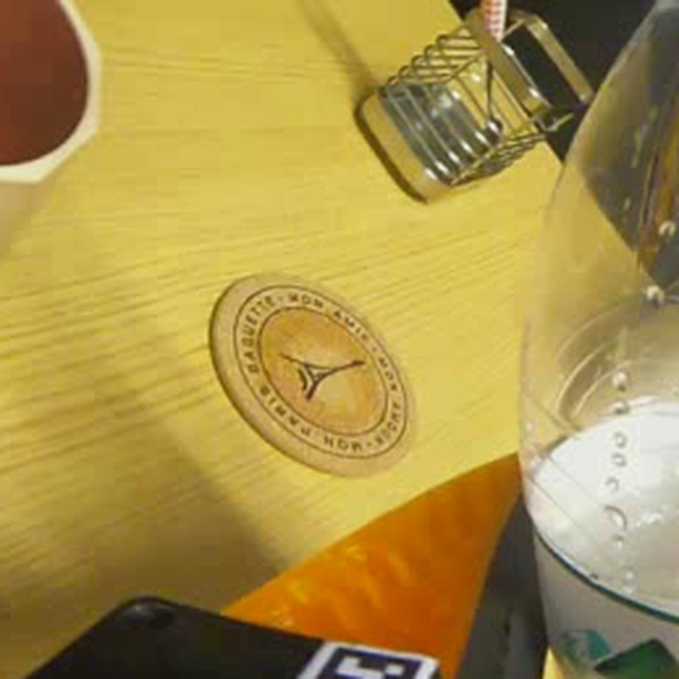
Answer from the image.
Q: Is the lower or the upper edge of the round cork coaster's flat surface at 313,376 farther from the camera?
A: Upper
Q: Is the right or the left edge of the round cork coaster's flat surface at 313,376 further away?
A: Right
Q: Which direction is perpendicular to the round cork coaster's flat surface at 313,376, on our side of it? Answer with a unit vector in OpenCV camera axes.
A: [0.56, -0.51, -0.65]
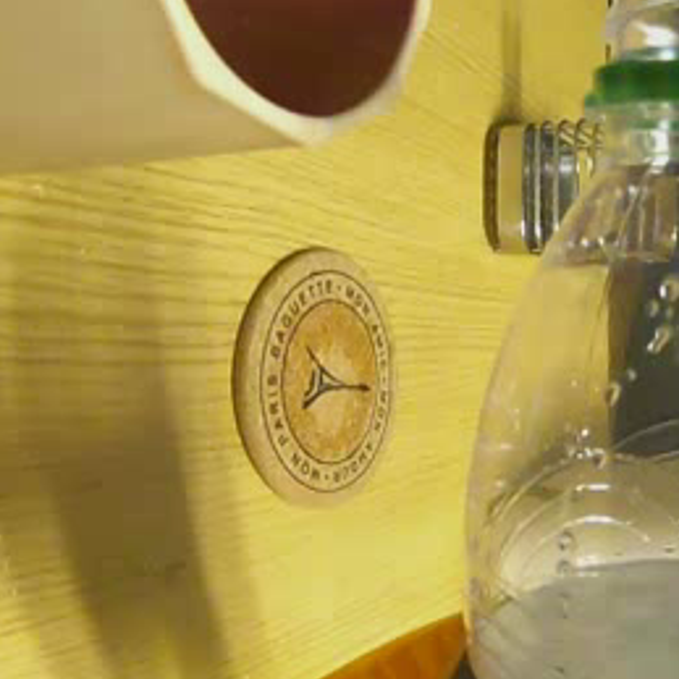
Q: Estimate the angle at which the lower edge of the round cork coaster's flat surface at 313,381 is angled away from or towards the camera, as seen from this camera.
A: Towards by 3 deg
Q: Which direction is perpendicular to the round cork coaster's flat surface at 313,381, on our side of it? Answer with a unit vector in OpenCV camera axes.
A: [0.82, -0.06, -0.56]
